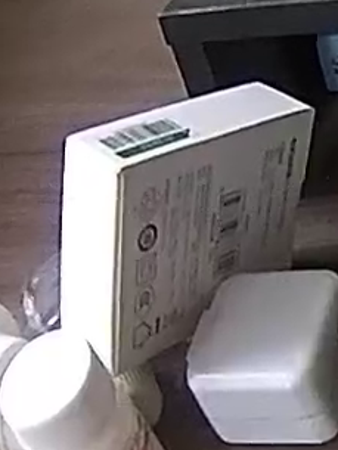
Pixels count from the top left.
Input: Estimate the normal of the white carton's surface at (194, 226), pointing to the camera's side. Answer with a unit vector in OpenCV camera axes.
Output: [0.67, 0.35, -0.66]
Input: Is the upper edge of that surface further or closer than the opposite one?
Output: closer
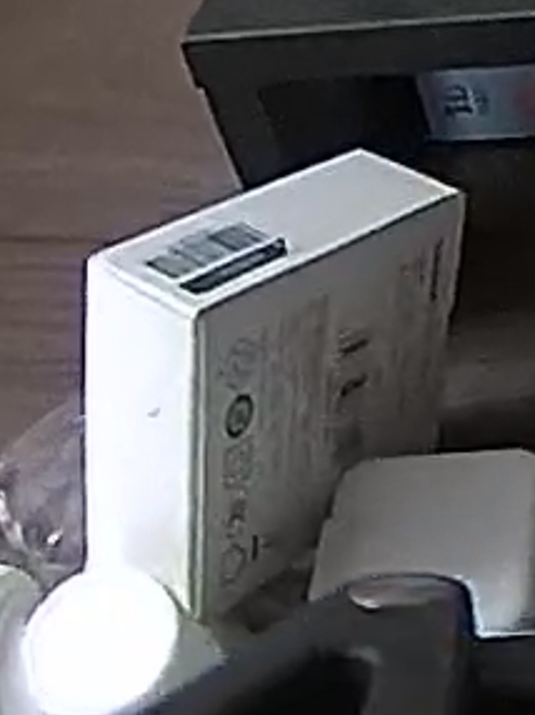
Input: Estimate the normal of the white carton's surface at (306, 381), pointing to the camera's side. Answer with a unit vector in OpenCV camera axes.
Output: [0.77, 0.32, -0.56]
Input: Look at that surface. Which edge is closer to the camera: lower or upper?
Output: the upper edge
